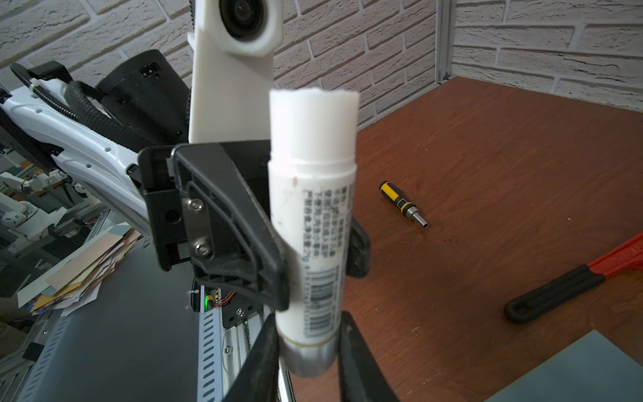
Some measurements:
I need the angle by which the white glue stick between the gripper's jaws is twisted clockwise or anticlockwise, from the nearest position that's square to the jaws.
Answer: 2° anticlockwise
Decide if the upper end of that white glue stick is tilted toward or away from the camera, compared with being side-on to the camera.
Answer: toward the camera
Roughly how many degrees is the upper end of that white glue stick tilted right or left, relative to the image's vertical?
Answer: 2° left
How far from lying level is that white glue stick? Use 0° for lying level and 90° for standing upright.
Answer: 62°
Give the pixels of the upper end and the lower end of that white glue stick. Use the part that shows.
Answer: (x=308, y=88) and (x=318, y=376)
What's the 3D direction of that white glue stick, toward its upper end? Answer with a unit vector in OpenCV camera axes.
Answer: [-0.02, -0.94, -0.35]
